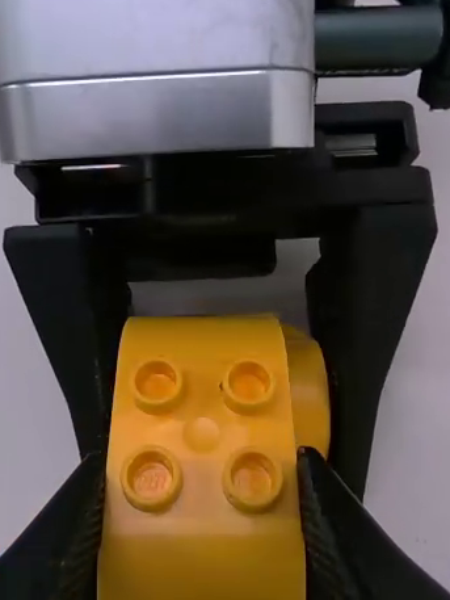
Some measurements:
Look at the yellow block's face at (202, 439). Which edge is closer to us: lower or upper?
Lower
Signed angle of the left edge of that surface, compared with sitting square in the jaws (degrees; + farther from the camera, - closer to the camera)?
0
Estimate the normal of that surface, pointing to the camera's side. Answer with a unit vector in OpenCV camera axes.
(0.02, -0.51, -0.86)
